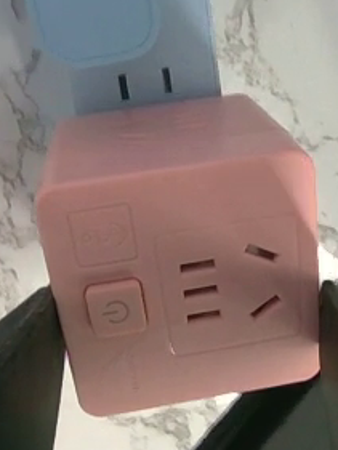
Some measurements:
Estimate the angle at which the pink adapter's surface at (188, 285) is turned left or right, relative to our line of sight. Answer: 8 degrees right
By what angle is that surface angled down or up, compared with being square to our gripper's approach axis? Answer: 33 degrees up
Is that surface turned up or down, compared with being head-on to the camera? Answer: down
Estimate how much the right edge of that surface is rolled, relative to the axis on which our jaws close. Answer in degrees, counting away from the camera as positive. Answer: 8
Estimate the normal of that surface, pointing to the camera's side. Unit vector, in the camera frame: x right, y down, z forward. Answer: (0.09, 0.29, -0.95)
